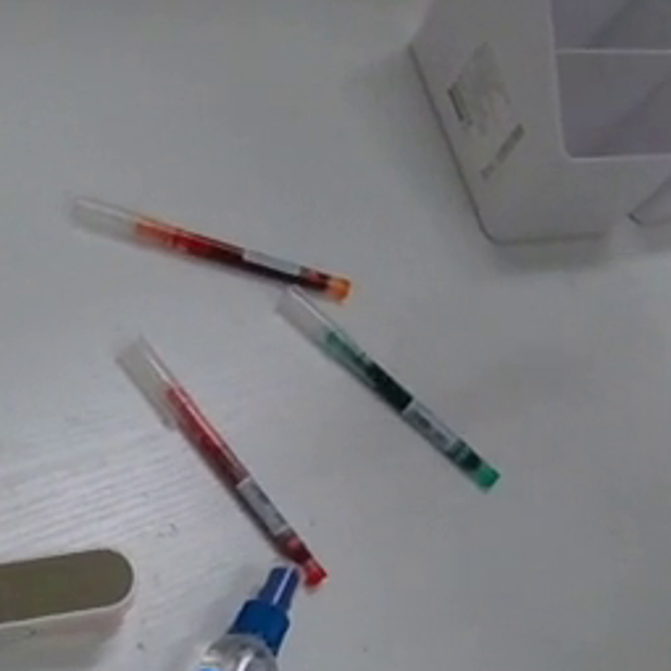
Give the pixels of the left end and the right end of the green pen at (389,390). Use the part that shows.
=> (283,295) and (494,484)
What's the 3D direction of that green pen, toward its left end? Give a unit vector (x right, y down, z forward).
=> x=-0.75, y=-0.65, z=0.10
